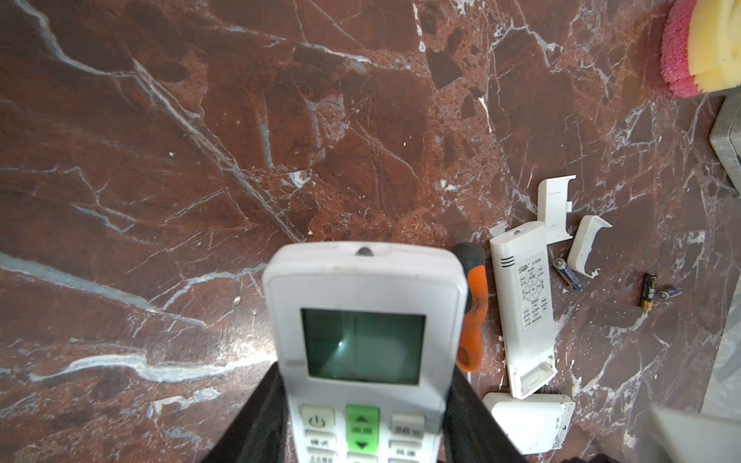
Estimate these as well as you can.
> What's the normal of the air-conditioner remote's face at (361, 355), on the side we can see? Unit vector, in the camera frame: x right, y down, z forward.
x=-0.04, y=0.36, z=-0.93
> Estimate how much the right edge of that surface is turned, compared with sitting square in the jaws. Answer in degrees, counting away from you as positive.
-3
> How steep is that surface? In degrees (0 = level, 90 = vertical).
26°
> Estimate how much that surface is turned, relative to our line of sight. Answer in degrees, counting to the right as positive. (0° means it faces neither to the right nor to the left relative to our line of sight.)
-5
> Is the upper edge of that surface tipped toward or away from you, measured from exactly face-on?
toward
